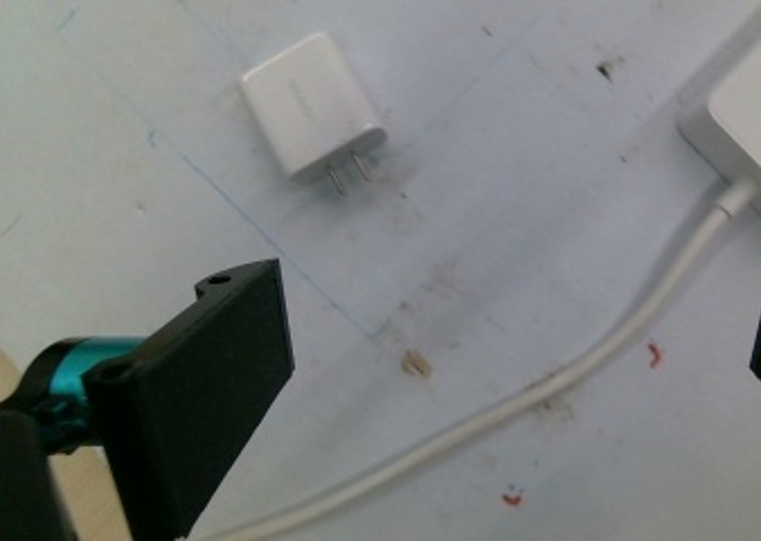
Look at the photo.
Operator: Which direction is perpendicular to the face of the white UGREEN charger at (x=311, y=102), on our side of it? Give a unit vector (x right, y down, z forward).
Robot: x=-0.29, y=0.07, z=-0.96
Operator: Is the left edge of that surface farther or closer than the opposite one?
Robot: Farther
